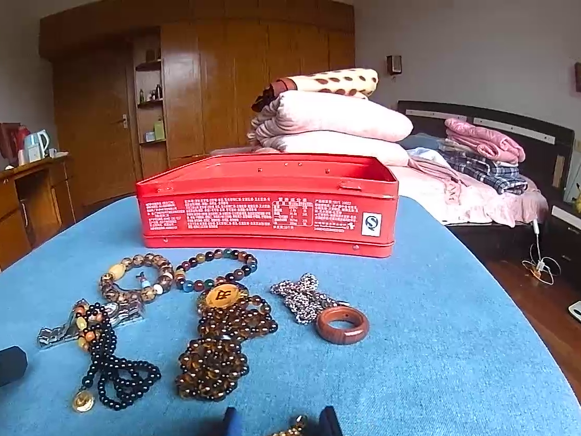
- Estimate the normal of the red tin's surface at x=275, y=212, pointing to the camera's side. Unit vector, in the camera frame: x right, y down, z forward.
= [-0.16, 0.26, -0.95]
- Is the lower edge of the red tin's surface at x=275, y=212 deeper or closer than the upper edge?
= Deeper
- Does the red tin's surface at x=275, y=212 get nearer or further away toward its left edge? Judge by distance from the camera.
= Further away
